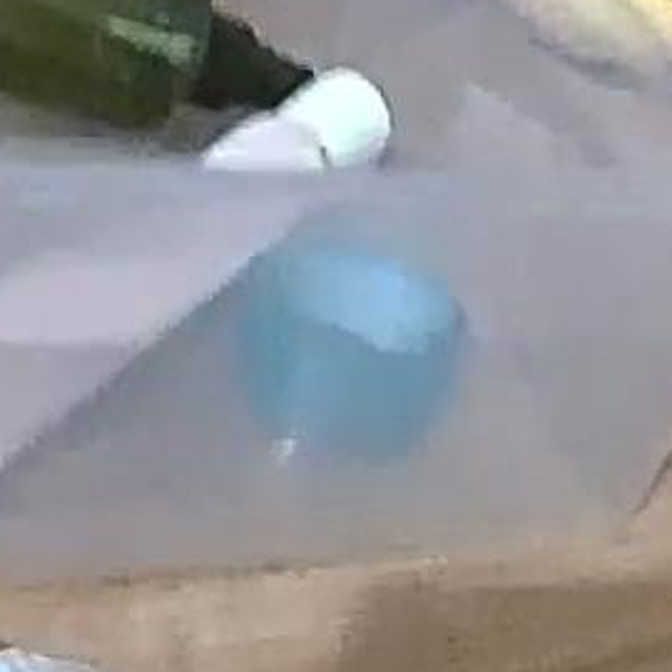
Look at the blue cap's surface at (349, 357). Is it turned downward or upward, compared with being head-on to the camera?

Down.

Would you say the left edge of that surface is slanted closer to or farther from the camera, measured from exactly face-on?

Closer.

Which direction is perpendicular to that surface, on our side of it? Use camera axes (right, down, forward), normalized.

x=0.35, y=0.69, z=-0.63

